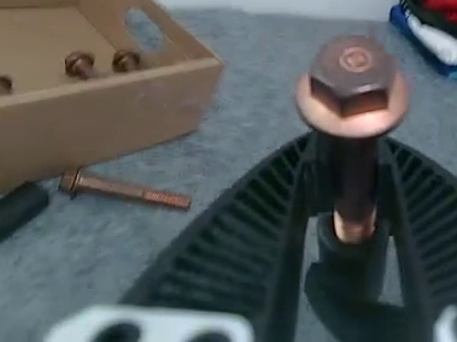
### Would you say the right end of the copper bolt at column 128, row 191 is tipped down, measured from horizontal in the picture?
Yep.

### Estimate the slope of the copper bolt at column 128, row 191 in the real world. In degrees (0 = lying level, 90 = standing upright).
4 degrees.

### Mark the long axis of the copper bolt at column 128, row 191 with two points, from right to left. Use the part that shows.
column 190, row 203 and column 61, row 178

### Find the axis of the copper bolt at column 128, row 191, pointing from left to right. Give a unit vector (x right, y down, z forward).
(0.94, 0.24, 0.24)

